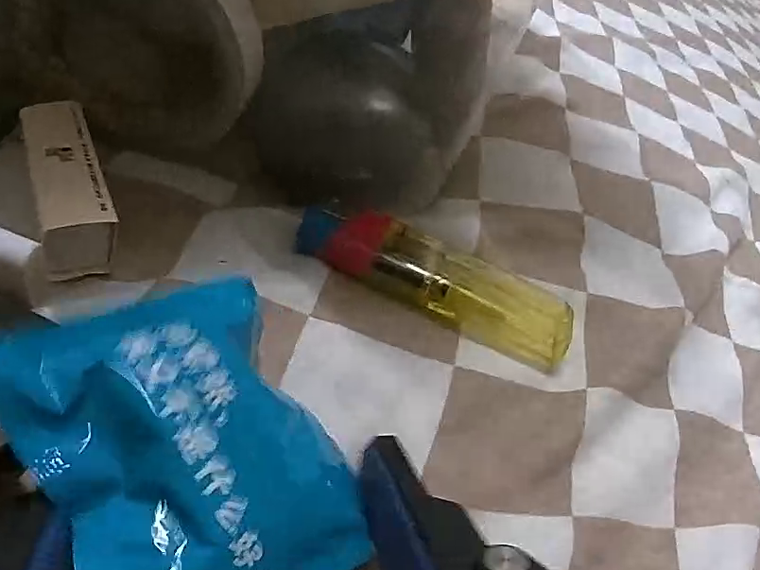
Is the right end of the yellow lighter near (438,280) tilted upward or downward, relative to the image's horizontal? Down.
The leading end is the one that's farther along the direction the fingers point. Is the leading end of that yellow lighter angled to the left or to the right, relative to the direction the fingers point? Left.
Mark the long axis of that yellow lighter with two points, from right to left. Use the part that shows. (570,348) and (302,216)
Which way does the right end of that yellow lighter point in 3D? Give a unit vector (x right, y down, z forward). (0.90, 0.43, 0.03)
